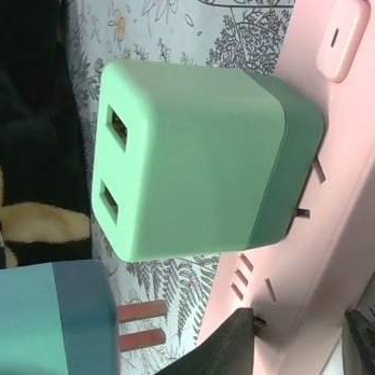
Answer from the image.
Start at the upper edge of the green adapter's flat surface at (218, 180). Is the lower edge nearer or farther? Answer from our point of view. farther
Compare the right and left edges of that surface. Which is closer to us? left
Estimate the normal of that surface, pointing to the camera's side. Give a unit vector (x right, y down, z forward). x=0.39, y=0.51, z=-0.76
